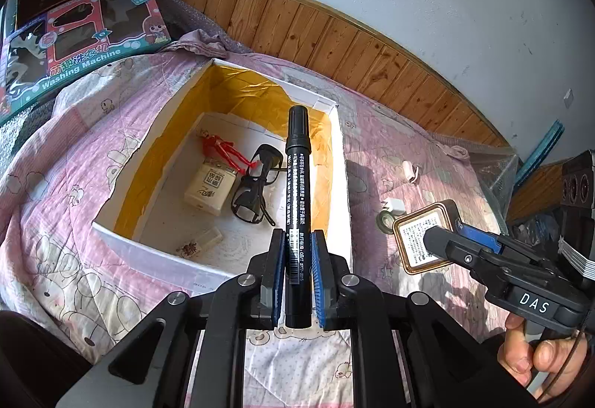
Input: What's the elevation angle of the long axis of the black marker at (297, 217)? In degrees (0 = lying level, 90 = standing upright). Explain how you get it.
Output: Ends: upper (297, 105); lower (298, 328)
Axis, lower to upper (right, down, forward): (-0.01, -0.96, 0.29)
Up: (0.37, -0.50, -0.78)
Result: 14 degrees
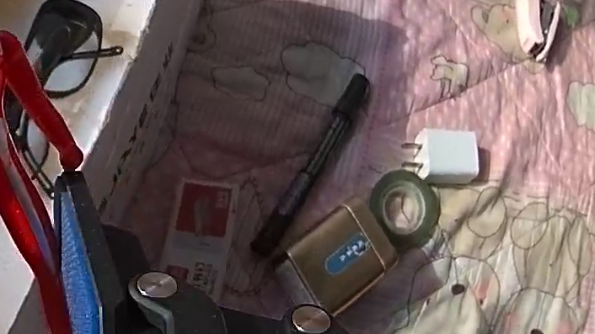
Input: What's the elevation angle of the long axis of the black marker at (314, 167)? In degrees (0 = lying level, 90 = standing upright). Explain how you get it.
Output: Ends: upper (364, 75); lower (255, 253)
Axis, lower to upper (right, down, forward): (0.51, -0.77, 0.39)
Up: (0.23, -0.33, -0.91)
Result: 1 degree
